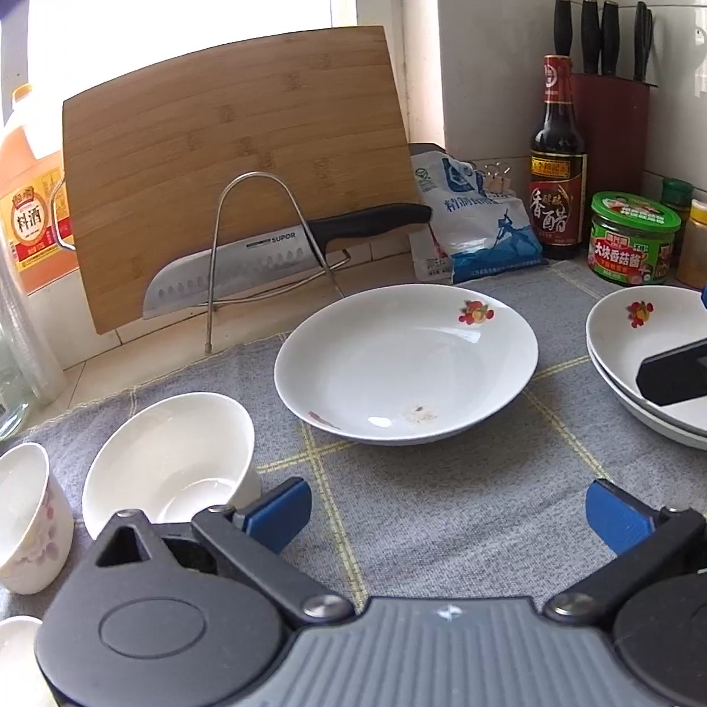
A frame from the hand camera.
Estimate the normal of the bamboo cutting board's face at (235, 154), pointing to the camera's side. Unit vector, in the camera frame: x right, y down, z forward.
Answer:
[0.27, 0.18, -0.95]
